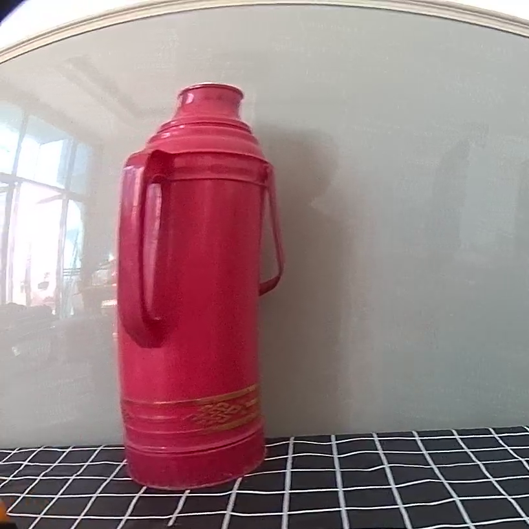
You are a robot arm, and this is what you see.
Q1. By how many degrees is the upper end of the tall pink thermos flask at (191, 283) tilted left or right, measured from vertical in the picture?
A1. 2° right

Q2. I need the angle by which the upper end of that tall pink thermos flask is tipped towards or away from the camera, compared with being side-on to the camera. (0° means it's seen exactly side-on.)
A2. 2° towards

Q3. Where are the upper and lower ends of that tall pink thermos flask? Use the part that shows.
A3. (215, 83) and (204, 486)

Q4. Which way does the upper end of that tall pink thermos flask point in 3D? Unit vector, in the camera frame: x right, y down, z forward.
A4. (0.02, -1.00, 0.00)

